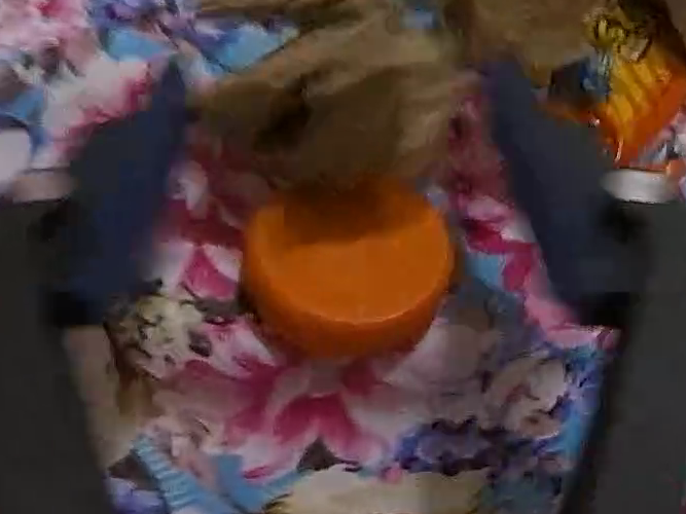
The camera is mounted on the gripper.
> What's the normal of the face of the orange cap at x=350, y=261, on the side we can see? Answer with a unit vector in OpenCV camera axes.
[0.13, -0.31, -0.94]
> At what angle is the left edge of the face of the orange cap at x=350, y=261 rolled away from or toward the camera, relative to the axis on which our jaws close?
Toward the camera by 6°
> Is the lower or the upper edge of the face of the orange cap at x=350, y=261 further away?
The upper edge
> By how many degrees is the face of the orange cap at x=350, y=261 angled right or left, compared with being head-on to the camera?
Right by 8°
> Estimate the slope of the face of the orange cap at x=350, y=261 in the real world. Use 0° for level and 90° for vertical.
4°
